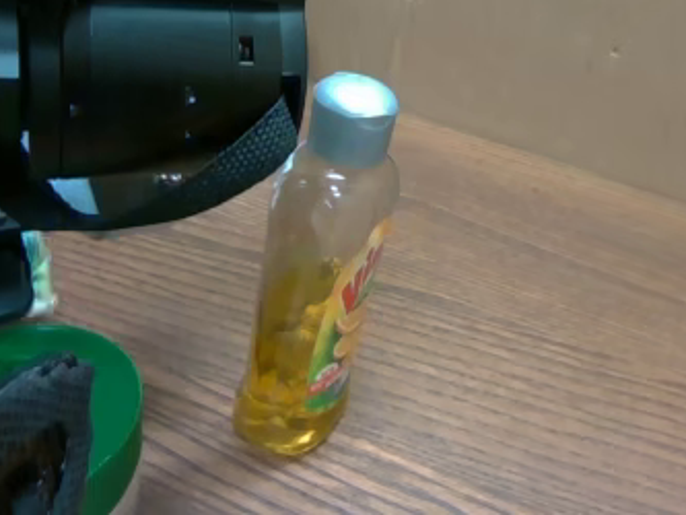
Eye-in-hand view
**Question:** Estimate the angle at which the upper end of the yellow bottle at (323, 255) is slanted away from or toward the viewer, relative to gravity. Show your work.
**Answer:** Ends: upper (361, 75); lower (282, 454)
Axis, lower to upper (right, down, forward): [0.18, -0.84, -0.51]
Up: [0.17, -0.79, -0.59]
Result: Away by 6 degrees.

